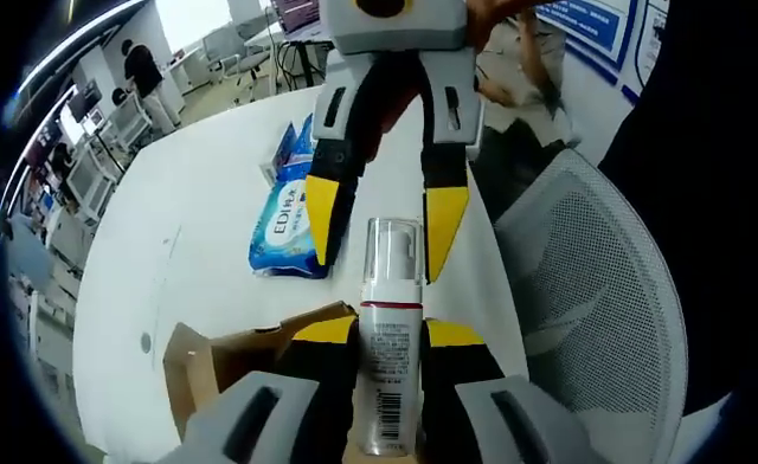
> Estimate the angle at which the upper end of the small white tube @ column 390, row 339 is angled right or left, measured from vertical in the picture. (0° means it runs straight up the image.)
1 degree right.
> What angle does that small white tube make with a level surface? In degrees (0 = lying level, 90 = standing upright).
7 degrees.
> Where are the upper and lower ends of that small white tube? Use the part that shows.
column 392, row 219 and column 386, row 456
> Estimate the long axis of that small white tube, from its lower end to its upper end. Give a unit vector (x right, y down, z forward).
x=0.04, y=-0.92, z=0.40
